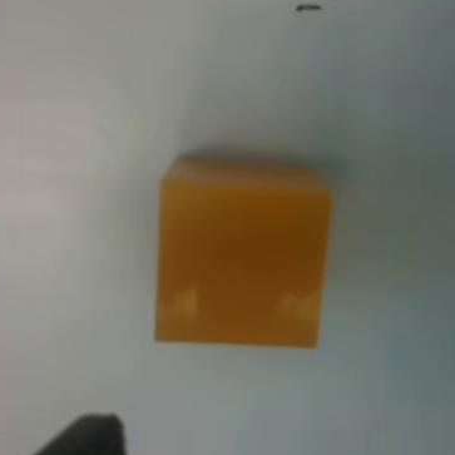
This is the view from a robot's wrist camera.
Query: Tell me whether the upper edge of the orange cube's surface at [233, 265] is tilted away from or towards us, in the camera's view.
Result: Towards us.
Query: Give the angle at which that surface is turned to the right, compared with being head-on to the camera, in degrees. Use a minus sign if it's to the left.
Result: 0
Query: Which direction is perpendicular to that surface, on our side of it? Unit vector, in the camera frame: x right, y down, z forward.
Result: (-0.02, 0.19, -0.98)
